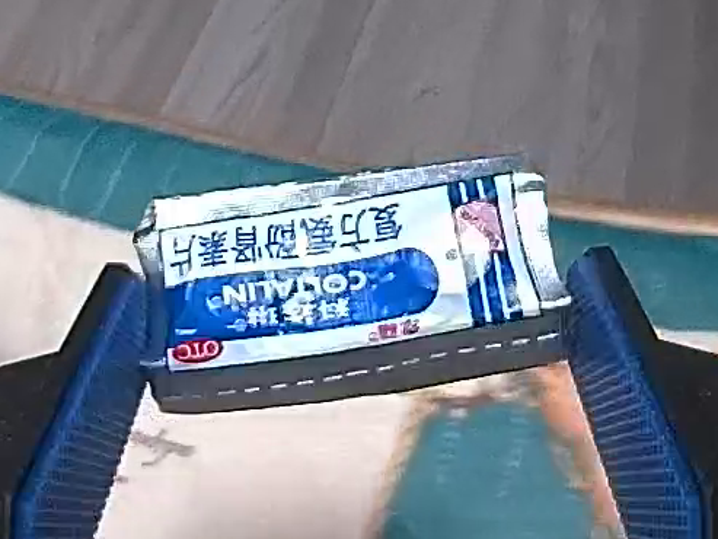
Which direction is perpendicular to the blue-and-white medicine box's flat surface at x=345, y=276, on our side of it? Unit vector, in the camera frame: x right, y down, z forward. [-0.12, -0.34, -0.93]
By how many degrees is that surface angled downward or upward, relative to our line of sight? 20° upward
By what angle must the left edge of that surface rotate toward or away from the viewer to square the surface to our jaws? turn it 6° toward the viewer
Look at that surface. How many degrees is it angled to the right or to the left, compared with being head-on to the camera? 8° to the left
